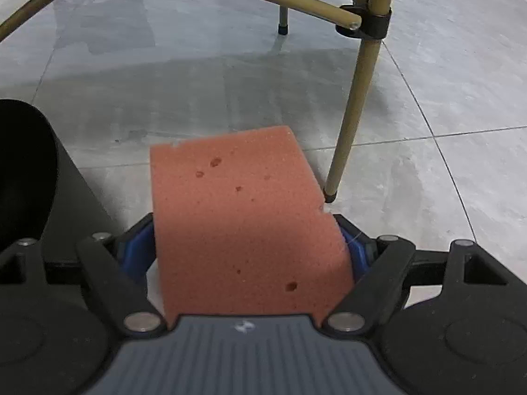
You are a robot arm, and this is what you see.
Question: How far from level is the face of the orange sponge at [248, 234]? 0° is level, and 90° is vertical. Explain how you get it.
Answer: Normal (right, down, forward): (0.03, -0.61, -0.79)
Up: (0.03, -0.46, -0.89)
Result: 10 degrees

